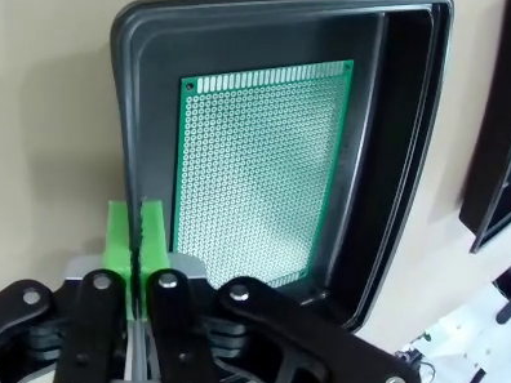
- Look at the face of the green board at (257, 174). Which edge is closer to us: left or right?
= left
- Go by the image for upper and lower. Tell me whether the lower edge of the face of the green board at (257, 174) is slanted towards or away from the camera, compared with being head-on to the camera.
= away
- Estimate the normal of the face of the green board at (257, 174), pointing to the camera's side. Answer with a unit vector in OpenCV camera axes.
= x=0.51, y=0.55, z=-0.66
